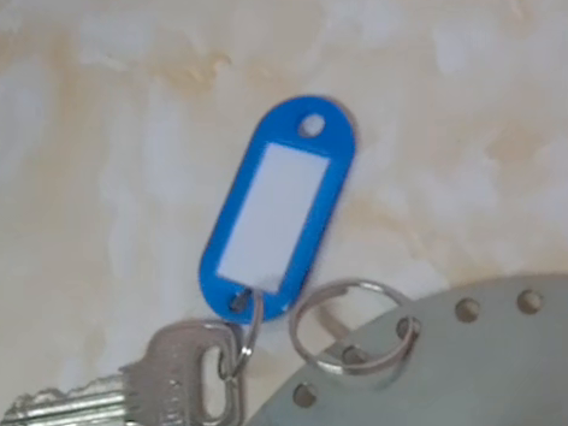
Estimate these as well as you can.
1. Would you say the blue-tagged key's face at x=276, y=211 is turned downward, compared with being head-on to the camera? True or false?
False.
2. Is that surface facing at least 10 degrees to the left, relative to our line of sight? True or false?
True.
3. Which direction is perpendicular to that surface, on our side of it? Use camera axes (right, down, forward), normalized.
x=-0.28, y=-0.48, z=-0.83
